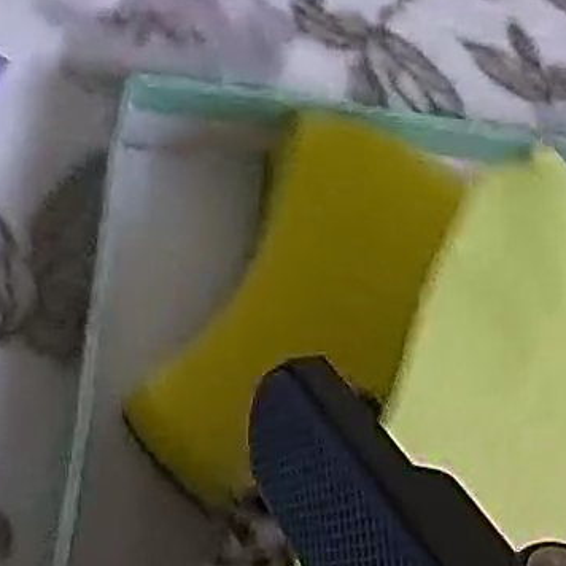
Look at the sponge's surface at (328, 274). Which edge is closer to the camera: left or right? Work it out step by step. Normal (right, down, forward): (0.29, -0.36, -0.89)
Result: The left edge.
